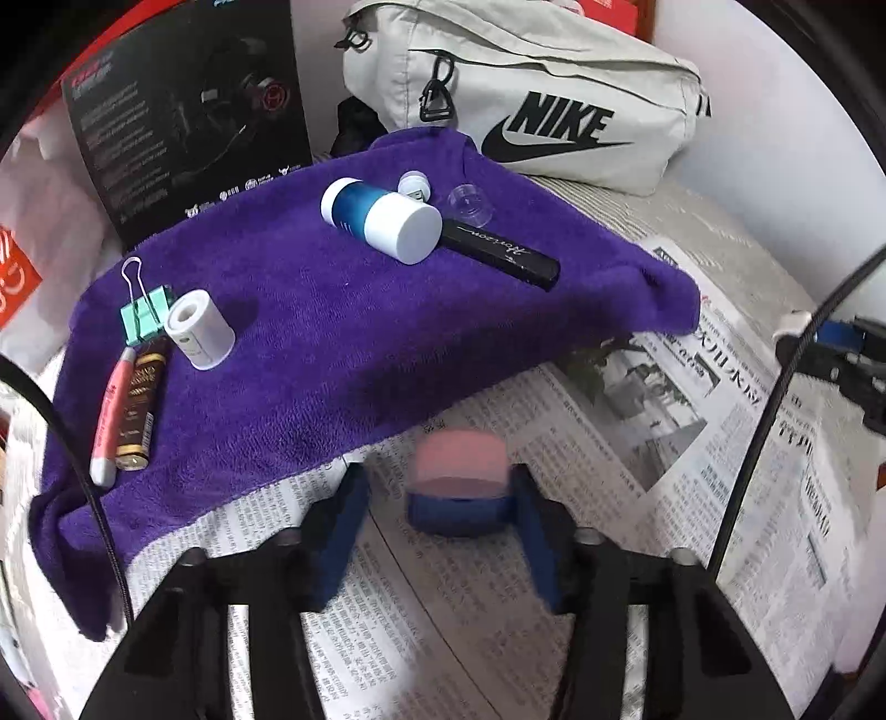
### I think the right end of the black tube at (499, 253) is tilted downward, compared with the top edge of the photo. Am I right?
yes

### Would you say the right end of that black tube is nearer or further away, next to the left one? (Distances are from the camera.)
nearer

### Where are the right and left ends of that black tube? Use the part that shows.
(558, 279) and (439, 230)

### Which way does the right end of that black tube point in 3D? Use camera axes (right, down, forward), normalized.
(0.82, 0.46, -0.33)

